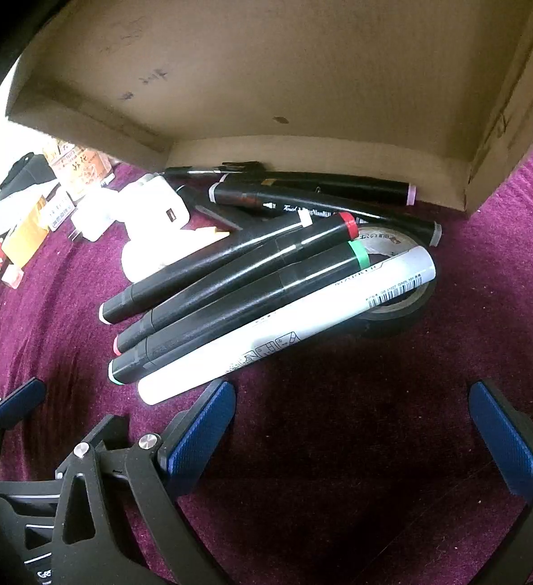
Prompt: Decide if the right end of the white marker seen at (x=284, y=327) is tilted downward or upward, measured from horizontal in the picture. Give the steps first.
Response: Ends: right (x=431, y=258); left (x=140, y=396)
Result: upward

